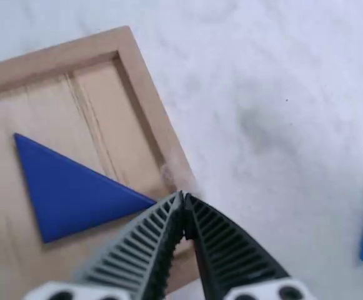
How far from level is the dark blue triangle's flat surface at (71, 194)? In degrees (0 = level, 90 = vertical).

2°

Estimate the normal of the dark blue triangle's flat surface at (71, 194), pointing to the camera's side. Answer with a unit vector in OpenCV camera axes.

x=0.08, y=-0.12, z=-0.99

